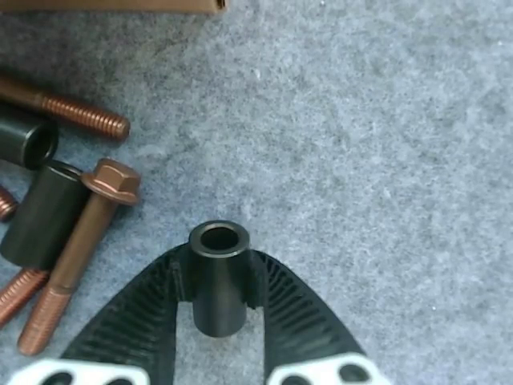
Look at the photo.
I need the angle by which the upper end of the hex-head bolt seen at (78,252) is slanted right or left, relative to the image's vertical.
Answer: right by 27 deg
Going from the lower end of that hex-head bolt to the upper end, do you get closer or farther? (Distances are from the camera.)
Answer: closer
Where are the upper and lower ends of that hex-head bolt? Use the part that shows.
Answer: (123,165) and (27,355)
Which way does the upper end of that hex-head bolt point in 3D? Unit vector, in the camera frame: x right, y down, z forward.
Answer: [0.49, -0.86, -0.15]
